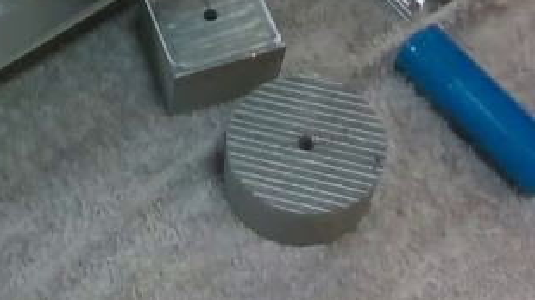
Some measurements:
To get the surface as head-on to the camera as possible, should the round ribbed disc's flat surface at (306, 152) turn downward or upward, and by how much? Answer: turn it down by 25 deg
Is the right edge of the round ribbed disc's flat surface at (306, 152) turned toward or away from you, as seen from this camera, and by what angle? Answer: away by 7 deg
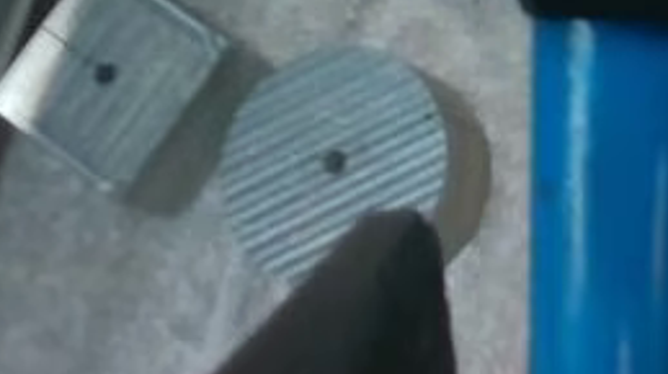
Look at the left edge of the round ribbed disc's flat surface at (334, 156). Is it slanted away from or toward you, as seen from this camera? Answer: away
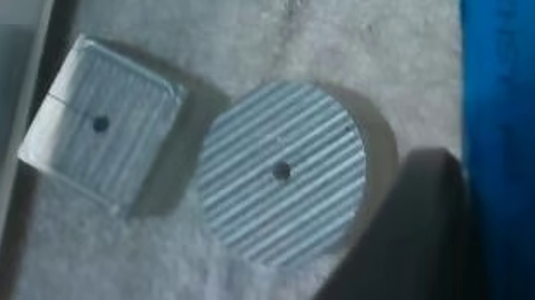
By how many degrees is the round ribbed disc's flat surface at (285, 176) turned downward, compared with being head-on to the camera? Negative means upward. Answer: 2
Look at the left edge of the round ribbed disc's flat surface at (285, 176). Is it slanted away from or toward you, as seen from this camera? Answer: away
